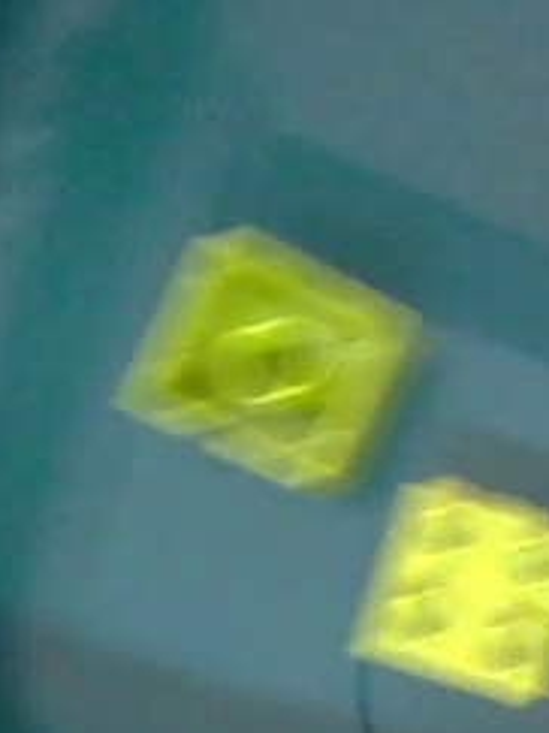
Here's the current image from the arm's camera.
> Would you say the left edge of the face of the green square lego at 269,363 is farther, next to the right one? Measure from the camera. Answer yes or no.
Yes
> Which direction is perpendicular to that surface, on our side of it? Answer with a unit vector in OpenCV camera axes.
[-0.22, -0.13, -0.97]
